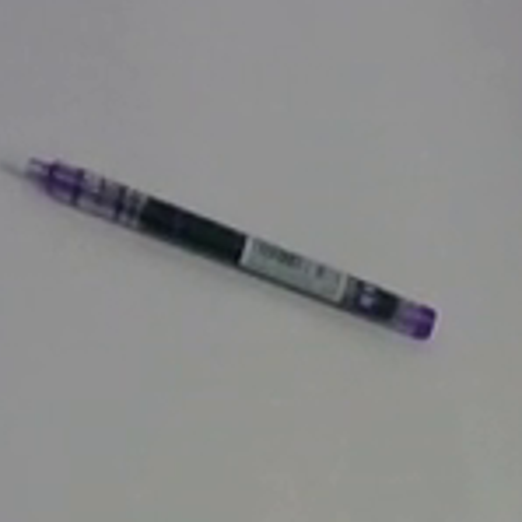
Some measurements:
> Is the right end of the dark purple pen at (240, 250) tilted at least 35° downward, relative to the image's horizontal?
No.
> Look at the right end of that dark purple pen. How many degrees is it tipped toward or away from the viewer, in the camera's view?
4° away.
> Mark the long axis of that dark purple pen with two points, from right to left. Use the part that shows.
(435, 326) and (23, 166)
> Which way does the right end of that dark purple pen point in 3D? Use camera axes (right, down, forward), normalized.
[0.94, 0.32, 0.08]
